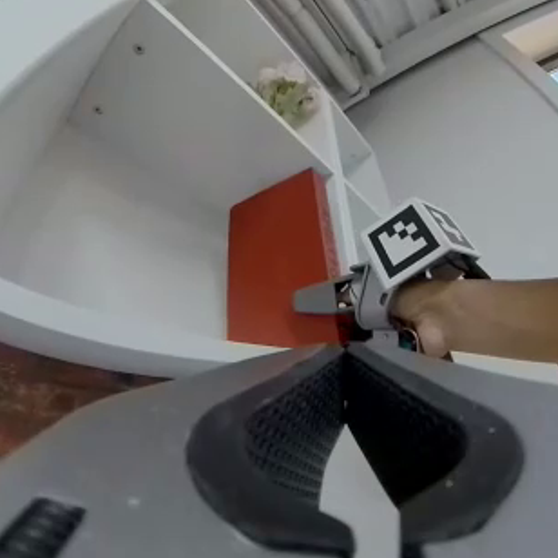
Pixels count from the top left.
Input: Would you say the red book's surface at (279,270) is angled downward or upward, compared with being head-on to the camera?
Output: Up
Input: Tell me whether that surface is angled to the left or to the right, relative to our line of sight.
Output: Left
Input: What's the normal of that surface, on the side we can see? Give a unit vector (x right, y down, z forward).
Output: x=-0.61, y=-0.30, z=-0.74
